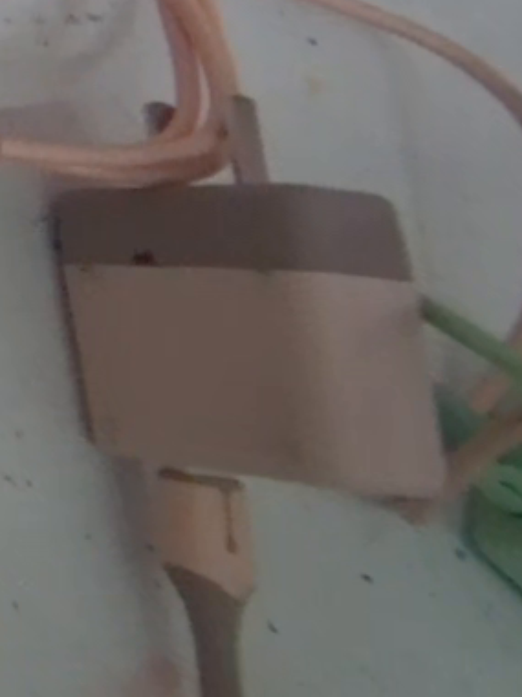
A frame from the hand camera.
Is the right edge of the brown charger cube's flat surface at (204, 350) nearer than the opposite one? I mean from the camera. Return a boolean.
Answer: true
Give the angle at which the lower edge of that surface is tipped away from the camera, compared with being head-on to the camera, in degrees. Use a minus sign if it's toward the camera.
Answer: 4
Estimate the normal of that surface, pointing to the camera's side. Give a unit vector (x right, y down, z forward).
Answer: [-0.53, 0.06, -0.84]
